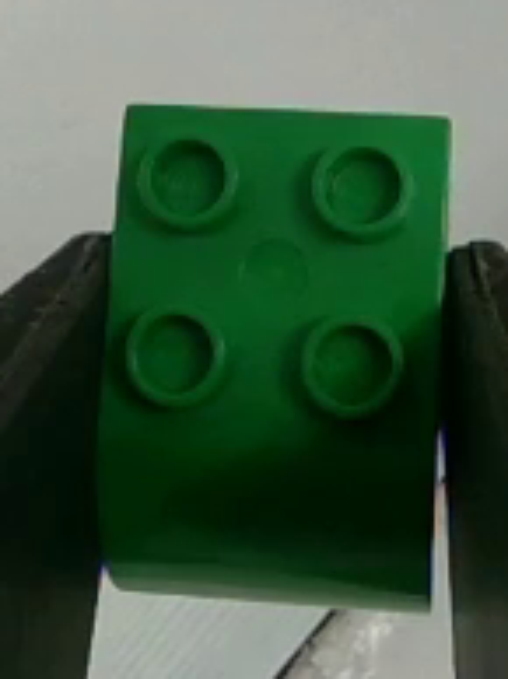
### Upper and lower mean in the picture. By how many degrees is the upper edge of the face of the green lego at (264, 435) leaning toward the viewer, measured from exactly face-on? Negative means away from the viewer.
-1

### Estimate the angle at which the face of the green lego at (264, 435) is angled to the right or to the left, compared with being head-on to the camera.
6° left

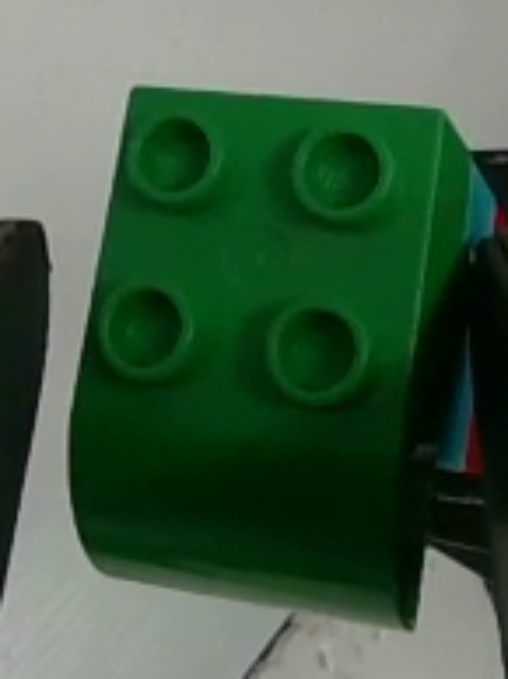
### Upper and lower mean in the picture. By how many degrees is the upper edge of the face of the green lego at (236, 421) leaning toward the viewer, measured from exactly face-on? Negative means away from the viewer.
0

